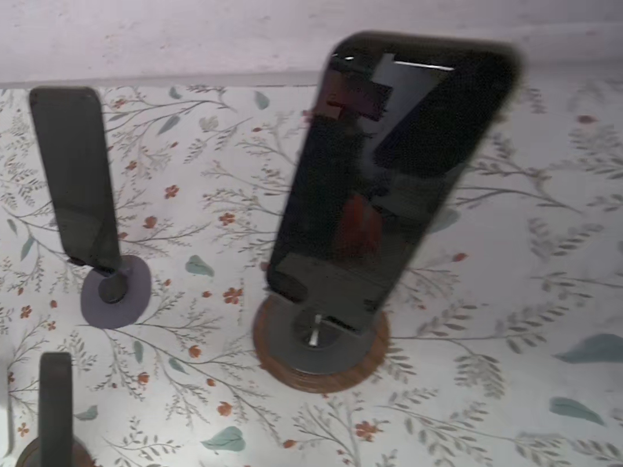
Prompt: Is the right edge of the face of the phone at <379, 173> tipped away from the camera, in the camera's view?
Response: No

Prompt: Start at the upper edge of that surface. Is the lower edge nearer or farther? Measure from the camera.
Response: Farther

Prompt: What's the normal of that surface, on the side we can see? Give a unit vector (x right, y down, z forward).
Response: x=-0.44, y=0.42, z=-0.79

